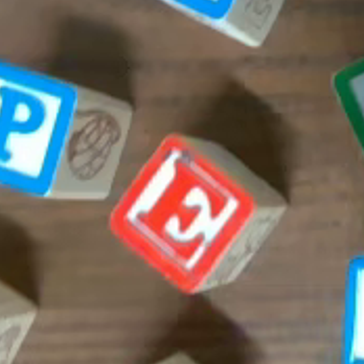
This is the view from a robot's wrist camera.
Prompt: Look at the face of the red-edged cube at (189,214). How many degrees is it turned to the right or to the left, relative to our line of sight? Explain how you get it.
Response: Normal (right, down, forward): [-0.41, -0.05, -0.91]
Result: left by 24°

